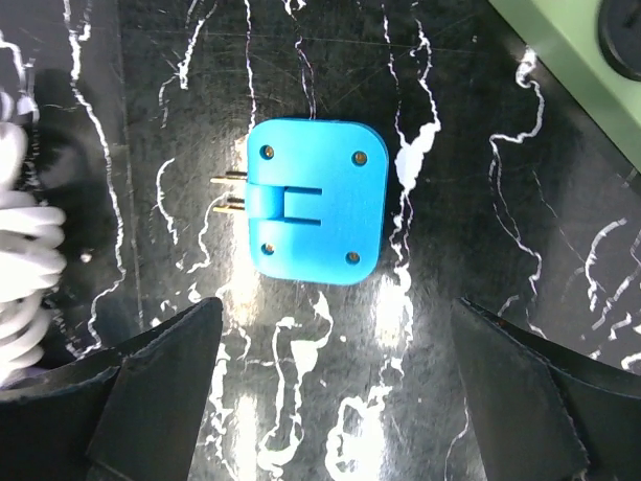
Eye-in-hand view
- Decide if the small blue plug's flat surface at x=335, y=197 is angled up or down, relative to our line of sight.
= Down.
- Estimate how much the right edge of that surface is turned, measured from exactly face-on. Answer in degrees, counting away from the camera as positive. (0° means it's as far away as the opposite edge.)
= -10
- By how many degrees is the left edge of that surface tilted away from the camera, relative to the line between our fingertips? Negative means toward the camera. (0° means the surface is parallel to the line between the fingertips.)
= 9
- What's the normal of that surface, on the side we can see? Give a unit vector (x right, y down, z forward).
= x=-0.20, y=0.30, z=-0.93
